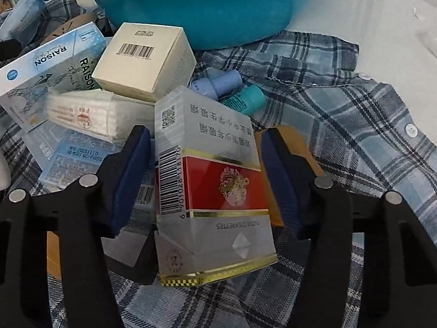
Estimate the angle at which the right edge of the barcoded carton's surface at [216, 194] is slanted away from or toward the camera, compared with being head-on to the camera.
Away from the camera by 44°.

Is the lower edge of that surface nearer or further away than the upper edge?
Nearer.

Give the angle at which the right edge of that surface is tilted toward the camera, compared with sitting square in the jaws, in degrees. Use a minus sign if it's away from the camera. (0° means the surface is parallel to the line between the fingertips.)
-40

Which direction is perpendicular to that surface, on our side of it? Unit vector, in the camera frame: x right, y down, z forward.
x=0.68, y=-0.29, z=-0.67

